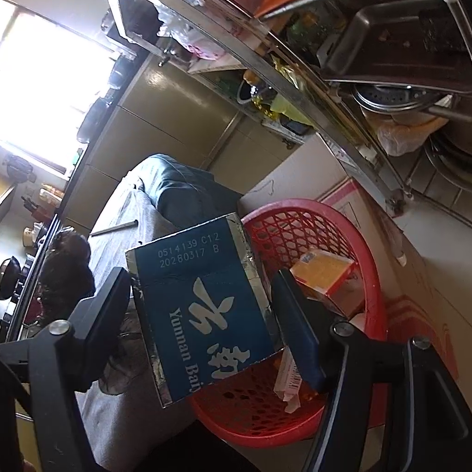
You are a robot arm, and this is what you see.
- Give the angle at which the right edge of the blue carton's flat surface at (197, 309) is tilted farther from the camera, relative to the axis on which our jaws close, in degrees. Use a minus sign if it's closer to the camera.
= -4
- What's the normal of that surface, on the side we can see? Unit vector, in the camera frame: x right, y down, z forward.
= x=0.07, y=-0.33, z=-0.94
